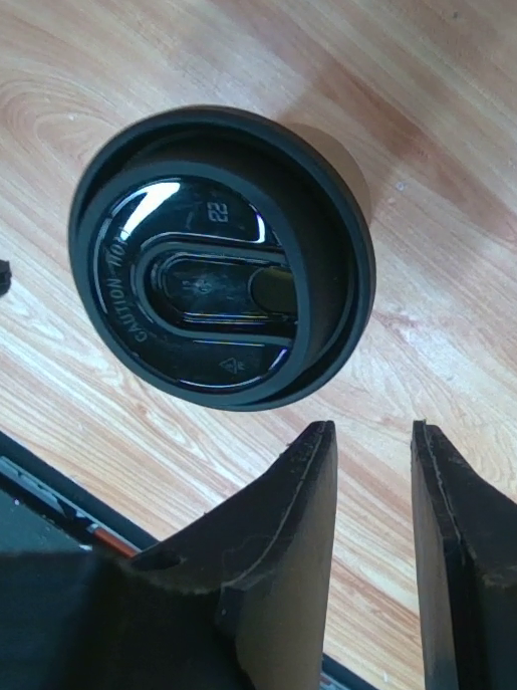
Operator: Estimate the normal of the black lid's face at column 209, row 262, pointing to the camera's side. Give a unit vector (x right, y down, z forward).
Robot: [-0.28, 0.49, -0.83]
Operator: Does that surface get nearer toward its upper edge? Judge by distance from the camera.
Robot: Yep
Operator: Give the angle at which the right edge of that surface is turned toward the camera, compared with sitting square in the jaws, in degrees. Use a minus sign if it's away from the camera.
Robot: 7
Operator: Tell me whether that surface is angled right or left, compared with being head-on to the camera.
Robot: Left
